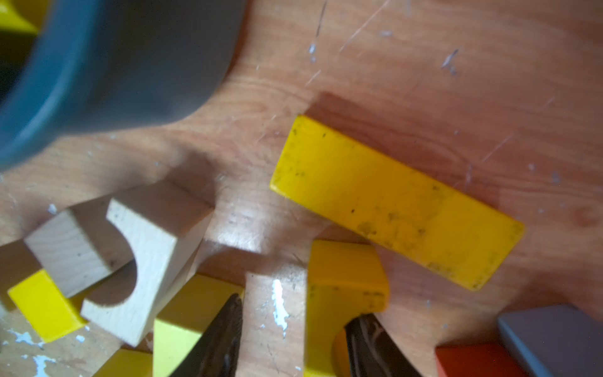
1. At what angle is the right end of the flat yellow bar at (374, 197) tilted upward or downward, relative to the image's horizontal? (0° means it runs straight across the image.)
down by 28 deg
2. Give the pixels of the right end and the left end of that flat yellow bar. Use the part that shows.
(504, 266) and (282, 148)
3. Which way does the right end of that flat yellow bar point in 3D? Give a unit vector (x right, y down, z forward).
x=0.89, y=0.45, z=-0.01
